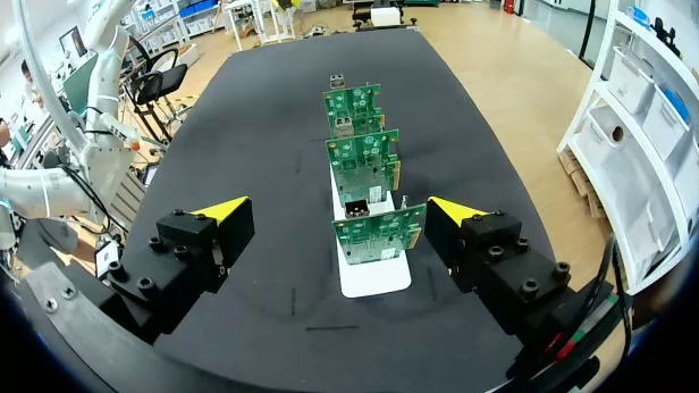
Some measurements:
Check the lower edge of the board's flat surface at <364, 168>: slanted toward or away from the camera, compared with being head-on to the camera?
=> Away.
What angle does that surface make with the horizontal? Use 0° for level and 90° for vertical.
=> 89°.
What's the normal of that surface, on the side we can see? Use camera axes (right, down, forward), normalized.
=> (0.12, 0.85, -0.52)
